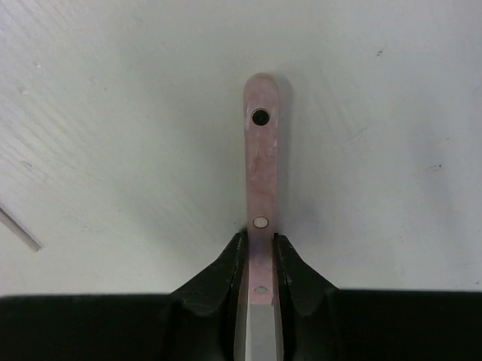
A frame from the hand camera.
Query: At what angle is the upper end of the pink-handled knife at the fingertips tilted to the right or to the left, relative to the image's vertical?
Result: 1 degree to the right
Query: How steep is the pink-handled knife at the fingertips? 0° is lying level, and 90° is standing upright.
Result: 2 degrees
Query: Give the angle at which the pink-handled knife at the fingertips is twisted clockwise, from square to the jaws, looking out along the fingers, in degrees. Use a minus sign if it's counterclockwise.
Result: 1
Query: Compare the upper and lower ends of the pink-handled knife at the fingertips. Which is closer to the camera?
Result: the upper end
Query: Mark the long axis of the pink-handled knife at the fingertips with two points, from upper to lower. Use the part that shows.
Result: <262, 74> and <259, 303>
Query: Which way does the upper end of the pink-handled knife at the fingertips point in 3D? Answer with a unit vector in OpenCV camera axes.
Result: x=-0.03, y=-0.84, z=-0.55
